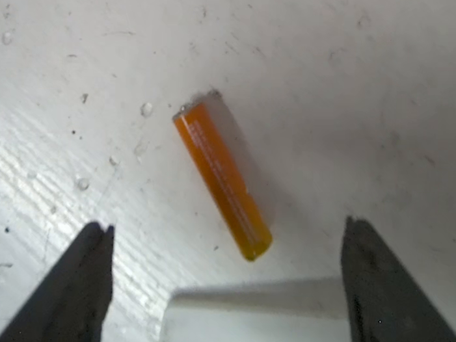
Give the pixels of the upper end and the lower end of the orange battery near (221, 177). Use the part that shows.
(185, 107) and (261, 254)

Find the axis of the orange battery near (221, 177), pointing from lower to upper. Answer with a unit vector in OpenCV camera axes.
(-0.50, -0.85, -0.19)

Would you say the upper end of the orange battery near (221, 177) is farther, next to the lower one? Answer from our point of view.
no

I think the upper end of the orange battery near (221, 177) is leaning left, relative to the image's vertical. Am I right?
yes

